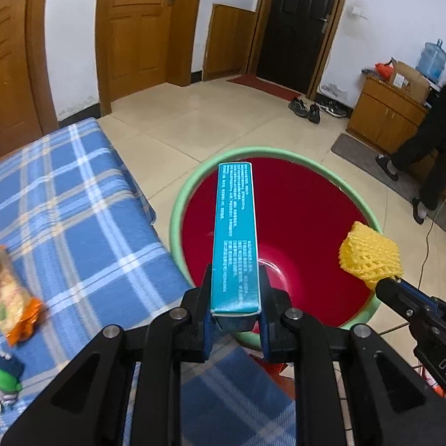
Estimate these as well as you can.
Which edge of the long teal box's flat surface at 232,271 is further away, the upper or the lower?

upper

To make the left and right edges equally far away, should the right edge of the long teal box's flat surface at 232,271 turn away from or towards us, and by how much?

turn it 2 degrees away from us

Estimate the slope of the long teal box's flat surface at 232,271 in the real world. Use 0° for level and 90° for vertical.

10 degrees

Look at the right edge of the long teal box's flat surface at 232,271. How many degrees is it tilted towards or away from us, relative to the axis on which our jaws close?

2 degrees towards

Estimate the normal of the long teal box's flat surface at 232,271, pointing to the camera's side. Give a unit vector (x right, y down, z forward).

(-0.07, -0.56, -0.83)

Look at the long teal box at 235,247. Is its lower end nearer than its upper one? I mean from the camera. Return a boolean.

true

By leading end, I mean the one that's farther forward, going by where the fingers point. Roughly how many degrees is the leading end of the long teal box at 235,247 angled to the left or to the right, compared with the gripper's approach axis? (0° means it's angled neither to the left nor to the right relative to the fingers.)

1 degree left

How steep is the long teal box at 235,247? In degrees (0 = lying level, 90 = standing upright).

1 degree

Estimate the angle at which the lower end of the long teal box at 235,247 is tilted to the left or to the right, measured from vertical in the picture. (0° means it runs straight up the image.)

0 degrees

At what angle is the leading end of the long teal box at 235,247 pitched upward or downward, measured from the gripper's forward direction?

37 degrees up

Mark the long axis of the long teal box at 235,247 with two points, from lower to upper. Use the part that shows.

236,331 and 235,162

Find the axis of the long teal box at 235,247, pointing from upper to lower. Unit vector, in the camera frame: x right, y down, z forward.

(-0.03, 0.81, -0.58)

